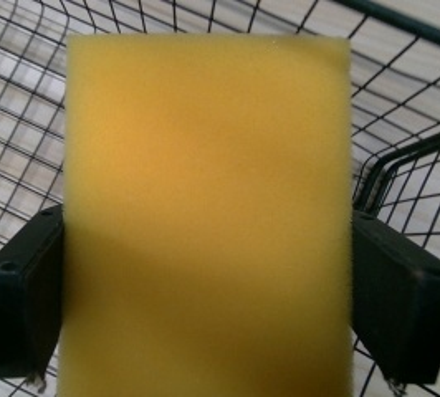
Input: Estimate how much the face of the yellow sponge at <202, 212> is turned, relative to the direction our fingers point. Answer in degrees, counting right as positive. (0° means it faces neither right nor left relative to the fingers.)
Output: -1
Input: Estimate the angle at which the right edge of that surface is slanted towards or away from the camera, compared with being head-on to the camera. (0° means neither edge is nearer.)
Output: away from the camera by 6°
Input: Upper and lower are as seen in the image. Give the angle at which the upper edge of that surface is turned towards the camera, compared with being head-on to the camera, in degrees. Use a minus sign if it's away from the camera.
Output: 2
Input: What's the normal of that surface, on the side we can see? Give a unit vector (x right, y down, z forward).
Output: x=0.14, y=0.00, z=-0.99
